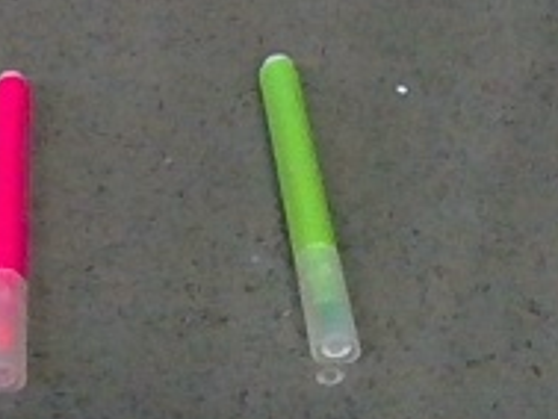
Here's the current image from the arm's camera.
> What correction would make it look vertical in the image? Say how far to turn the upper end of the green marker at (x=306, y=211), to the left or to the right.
Turn it 12 degrees to the right
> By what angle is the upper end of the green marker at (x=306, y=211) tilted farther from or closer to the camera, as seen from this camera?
40 degrees farther from the camera
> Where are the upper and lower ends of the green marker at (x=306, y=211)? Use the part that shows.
(x=273, y=54) and (x=342, y=381)
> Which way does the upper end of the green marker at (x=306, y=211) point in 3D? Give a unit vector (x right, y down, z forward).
(-0.12, -0.76, 0.63)
